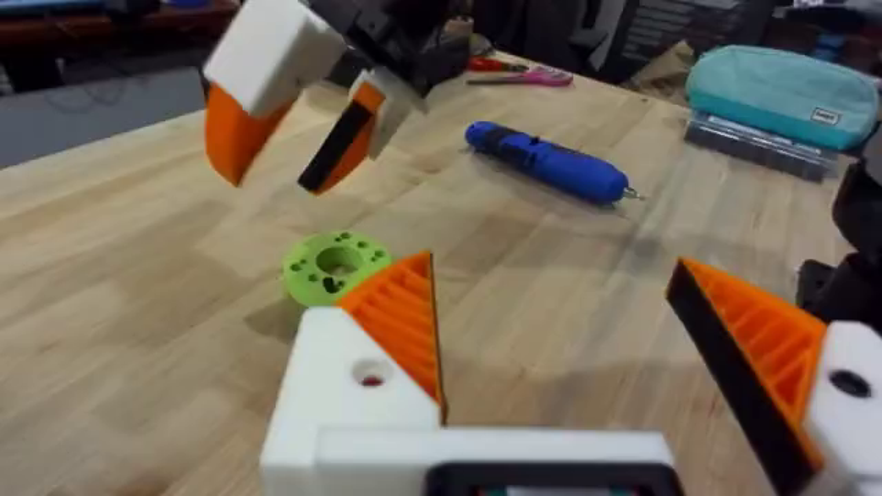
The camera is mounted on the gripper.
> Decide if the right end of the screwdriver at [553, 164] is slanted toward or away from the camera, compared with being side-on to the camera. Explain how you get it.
Ends: right [643, 200]; left [466, 130]
Axis, left to right (right, down, forward): x=0.80, y=0.43, z=-0.42
Result: Toward
